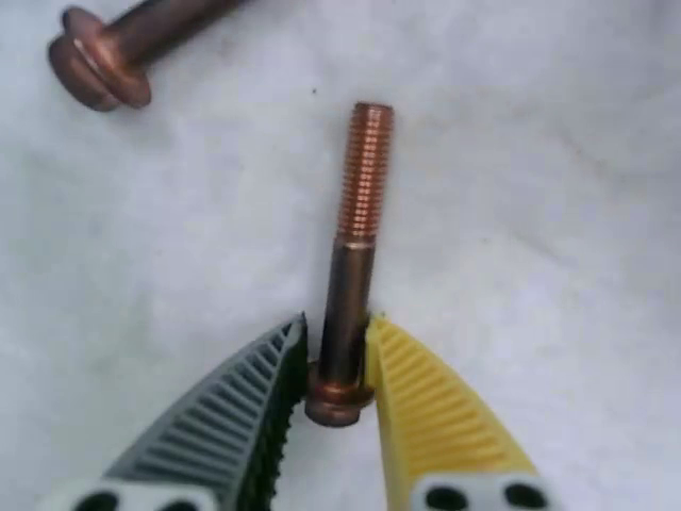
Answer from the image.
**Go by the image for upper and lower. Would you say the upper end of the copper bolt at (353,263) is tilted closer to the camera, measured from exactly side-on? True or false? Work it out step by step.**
Ends: upper (373,103); lower (332,427)
Axis, lower to upper (right, down, forward): (0.11, -0.95, -0.30)
Result: true

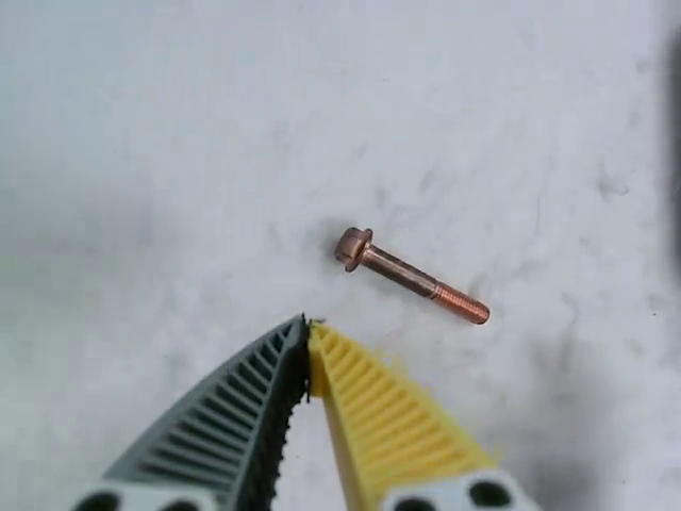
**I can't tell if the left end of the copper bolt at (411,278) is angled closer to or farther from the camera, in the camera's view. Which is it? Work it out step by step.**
Ends: left (339,239); right (488,318)
Axis, right to left (right, down, forward): (-0.87, -0.46, -0.20)
Result: closer

